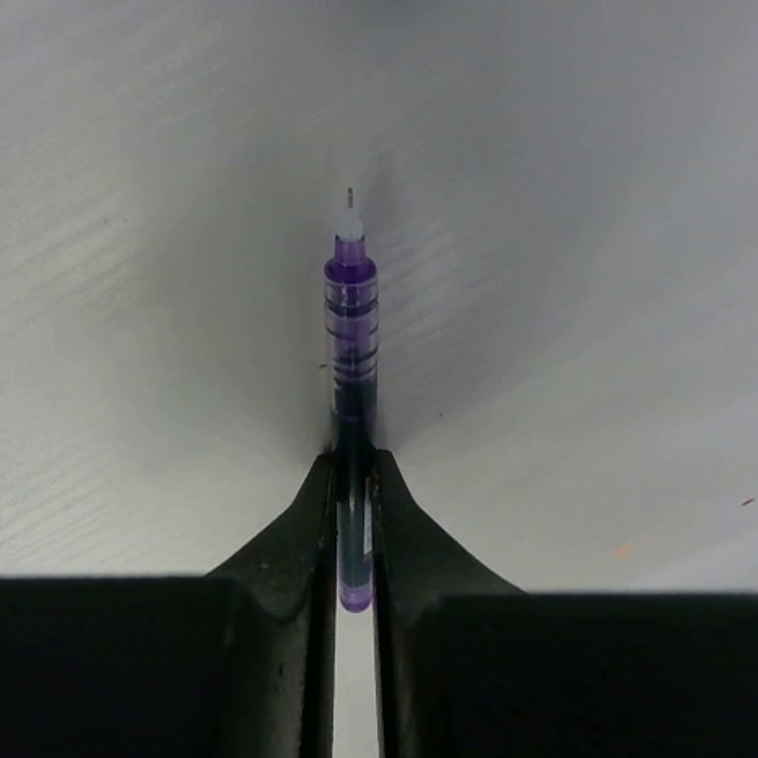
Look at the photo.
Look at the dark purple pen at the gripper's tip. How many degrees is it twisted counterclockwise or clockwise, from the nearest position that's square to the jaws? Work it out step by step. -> Ends: upper (350, 189); lower (354, 610)
Axis, lower to upper (right, down, forward): (0.02, -0.82, -0.56)
Fingers: (-0.02, -0.76, 0.65)
Result: 0 degrees
